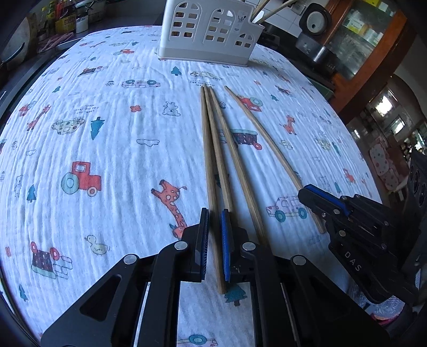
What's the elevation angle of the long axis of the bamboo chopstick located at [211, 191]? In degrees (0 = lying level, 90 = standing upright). 0°.
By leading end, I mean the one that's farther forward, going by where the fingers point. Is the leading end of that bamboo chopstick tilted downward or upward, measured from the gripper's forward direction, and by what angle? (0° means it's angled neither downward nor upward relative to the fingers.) Up by 47°.
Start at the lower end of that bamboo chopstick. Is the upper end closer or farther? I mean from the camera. Farther.
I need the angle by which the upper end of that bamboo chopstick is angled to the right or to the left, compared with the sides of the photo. Left by 5°.
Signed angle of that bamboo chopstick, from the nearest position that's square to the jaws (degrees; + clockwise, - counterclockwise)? -7
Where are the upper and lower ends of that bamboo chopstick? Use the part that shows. [202, 86] and [222, 294]
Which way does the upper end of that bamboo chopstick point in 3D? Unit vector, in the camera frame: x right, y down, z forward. [-0.09, -0.88, 0.46]
